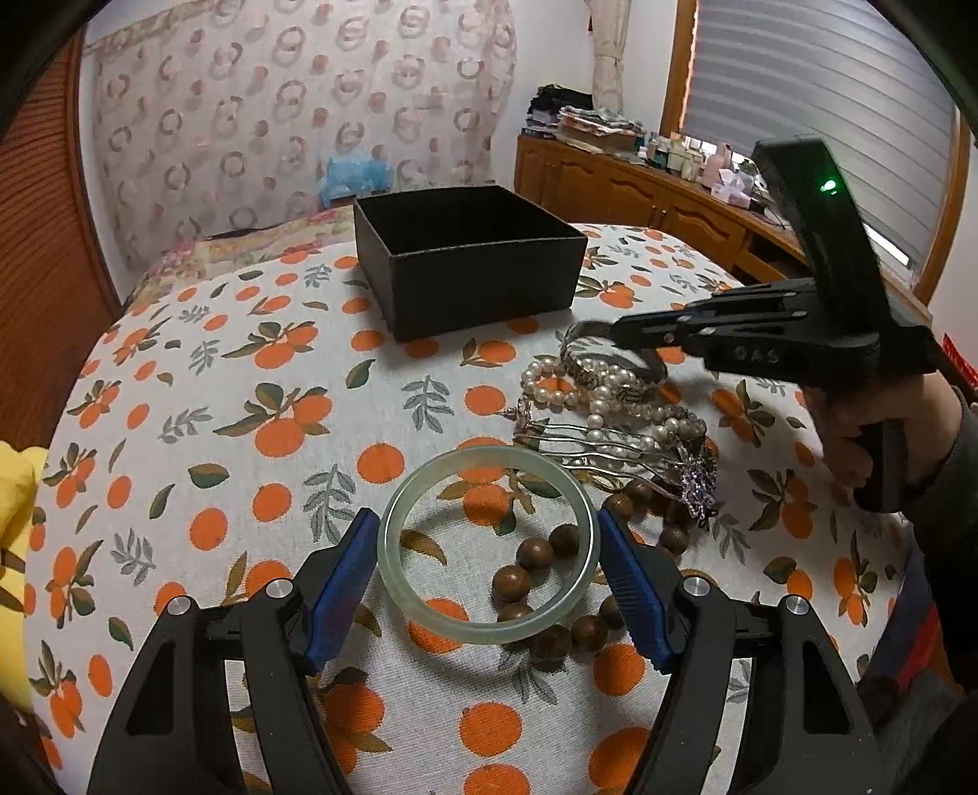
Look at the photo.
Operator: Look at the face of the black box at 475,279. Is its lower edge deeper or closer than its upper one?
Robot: Deeper
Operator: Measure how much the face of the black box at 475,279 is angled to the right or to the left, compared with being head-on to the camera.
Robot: 28 deg right
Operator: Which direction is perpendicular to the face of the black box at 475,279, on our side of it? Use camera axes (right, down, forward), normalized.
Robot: [0.44, 0.69, -0.58]
